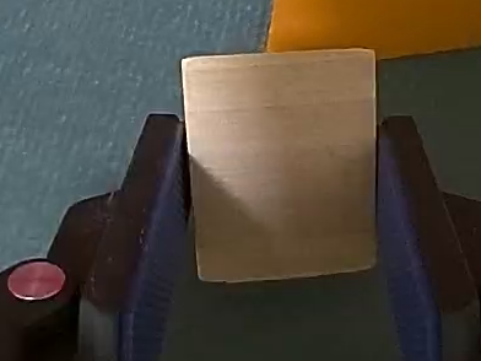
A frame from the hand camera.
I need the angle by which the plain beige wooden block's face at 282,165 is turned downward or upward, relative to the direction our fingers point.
up by 13°
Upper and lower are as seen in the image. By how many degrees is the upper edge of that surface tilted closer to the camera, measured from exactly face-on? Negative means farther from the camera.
20
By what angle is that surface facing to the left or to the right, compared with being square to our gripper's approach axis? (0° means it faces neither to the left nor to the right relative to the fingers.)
right by 2°
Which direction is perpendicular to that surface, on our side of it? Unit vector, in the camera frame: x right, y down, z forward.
[-0.01, 0.36, -0.93]
